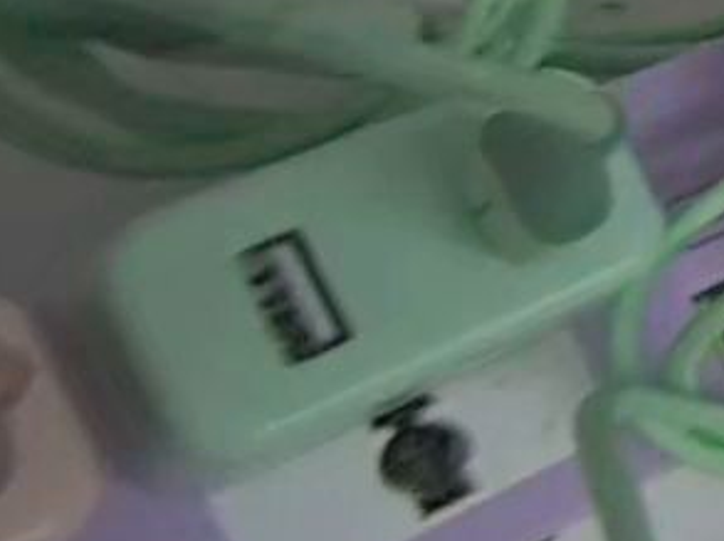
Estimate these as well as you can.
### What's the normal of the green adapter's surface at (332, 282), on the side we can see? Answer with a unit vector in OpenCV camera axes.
[0.10, -0.08, -0.99]

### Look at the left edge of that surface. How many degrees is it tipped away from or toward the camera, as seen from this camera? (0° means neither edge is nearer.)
6 degrees toward the camera

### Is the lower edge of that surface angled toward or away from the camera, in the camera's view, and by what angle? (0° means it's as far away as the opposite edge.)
5 degrees toward the camera

